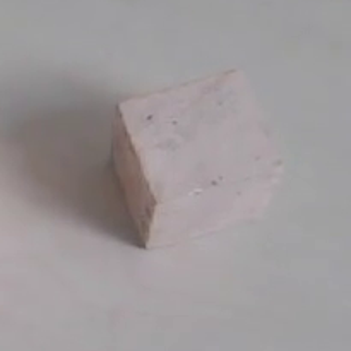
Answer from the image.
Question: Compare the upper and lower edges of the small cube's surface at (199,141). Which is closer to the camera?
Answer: the lower edge

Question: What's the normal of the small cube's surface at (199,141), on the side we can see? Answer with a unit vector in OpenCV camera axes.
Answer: (0.10, -0.45, -0.89)

